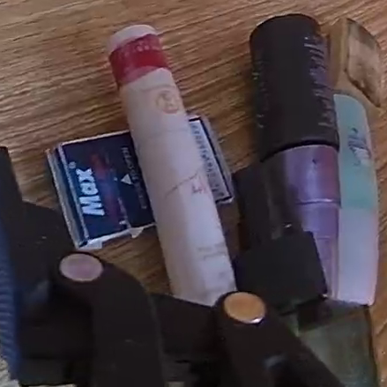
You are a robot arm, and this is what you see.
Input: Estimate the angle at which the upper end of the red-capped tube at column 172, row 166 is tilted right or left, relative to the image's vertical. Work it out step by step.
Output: Ends: upper column 127, row 27; lower column 207, row 306
Result: Left by 16°
